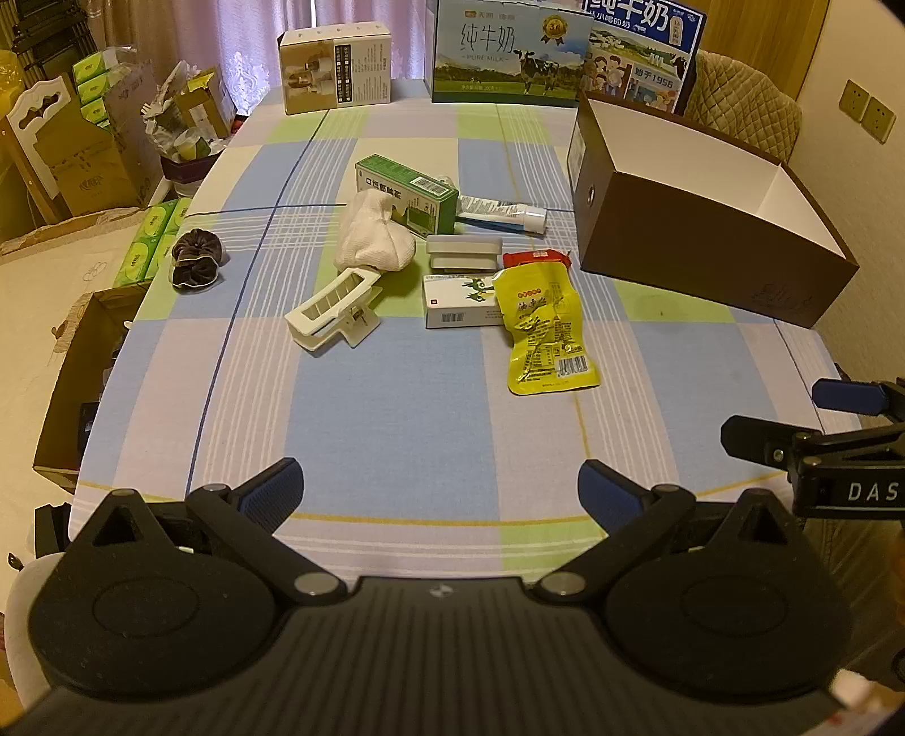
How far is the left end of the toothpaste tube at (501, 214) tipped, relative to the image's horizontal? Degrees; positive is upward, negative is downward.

10

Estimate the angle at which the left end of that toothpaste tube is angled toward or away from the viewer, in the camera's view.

Away from the viewer by 16°

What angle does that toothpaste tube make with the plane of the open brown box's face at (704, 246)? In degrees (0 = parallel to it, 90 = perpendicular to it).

14°

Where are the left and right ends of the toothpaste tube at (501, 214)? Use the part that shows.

(456, 207) and (546, 223)

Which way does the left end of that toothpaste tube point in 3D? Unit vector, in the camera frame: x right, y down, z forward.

(-0.92, -0.27, 0.30)

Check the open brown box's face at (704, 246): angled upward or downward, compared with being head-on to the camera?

Downward

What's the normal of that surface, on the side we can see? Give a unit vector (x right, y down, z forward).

(-0.15, 0.82, -0.55)

